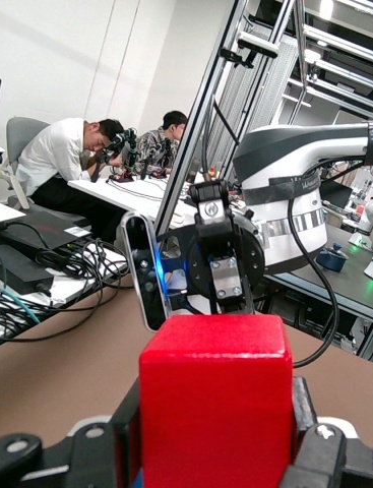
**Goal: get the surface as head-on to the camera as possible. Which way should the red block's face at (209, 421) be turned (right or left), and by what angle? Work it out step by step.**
Normal (right, down, forward): (-0.13, 0.07, -0.99)
Result: Turn it 4° right.

